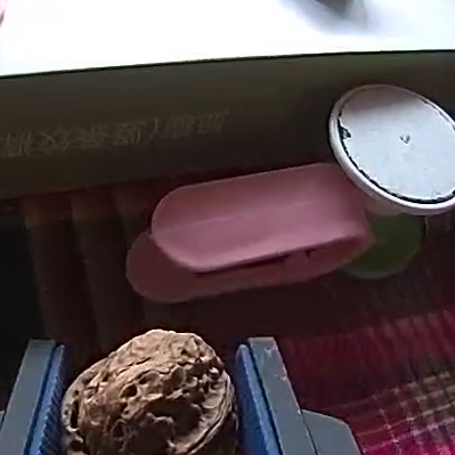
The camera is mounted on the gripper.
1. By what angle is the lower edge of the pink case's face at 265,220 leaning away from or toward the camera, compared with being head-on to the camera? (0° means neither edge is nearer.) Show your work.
Normal (right, down, forward): [0.20, -0.49, -0.85]
Result: Toward by 31°
